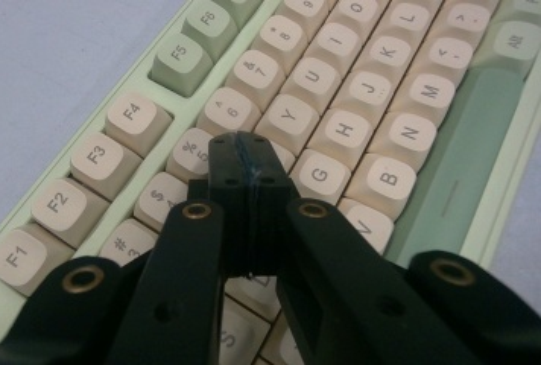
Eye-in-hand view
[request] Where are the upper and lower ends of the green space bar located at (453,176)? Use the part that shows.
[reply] (497,69) and (414,271)
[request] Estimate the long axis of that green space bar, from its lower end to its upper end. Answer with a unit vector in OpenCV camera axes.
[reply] (0.48, -0.81, 0.35)
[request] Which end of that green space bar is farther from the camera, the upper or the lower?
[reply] the upper end
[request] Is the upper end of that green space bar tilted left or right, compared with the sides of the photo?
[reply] right
